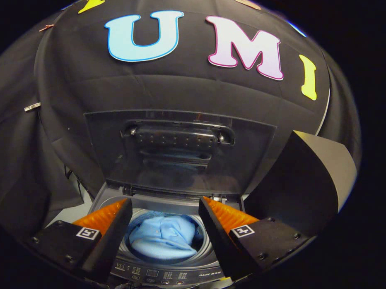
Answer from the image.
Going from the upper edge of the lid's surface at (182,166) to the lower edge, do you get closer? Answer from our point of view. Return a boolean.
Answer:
false
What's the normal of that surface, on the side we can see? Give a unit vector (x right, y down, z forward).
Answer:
x=0.06, y=0.56, z=-0.82
